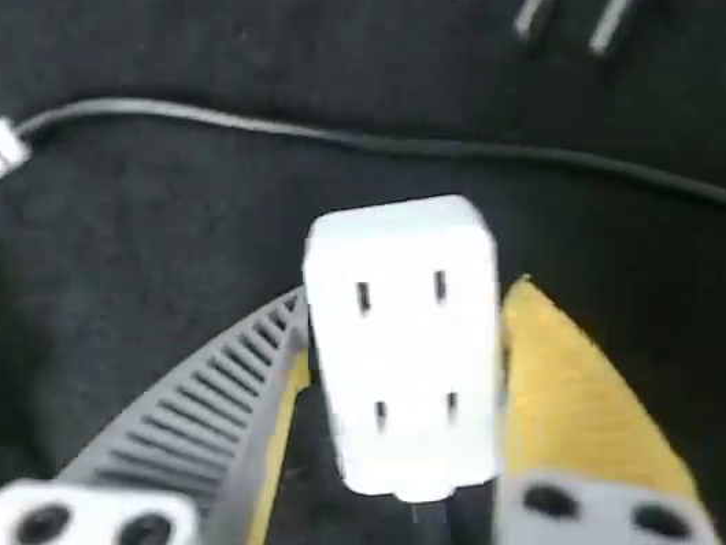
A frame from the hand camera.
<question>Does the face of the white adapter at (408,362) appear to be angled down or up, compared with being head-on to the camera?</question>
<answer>down</answer>
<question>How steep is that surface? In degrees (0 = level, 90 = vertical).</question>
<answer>3 degrees</answer>
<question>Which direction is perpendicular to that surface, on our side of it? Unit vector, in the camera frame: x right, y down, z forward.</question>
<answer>x=0.02, y=0.36, z=-0.93</answer>
